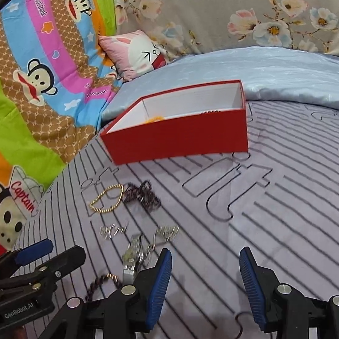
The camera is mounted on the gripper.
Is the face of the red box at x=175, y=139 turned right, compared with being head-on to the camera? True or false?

false

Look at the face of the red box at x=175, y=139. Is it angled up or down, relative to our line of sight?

down

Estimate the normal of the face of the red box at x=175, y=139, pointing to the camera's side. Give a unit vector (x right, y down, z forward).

(-0.24, 0.67, -0.70)

